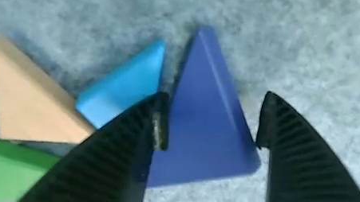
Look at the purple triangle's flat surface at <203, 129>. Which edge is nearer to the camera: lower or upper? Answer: The upper edge.
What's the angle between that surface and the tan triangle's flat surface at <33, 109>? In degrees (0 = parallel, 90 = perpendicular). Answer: 29 degrees.
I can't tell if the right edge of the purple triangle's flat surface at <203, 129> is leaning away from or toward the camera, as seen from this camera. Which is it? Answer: Toward the camera.
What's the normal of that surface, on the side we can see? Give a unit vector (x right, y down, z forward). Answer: (-0.41, 0.32, -0.85)
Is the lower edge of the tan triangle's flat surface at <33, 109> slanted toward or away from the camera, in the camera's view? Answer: Away from the camera.
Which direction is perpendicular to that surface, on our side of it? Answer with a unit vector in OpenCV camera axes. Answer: (0.05, 0.50, -0.87)
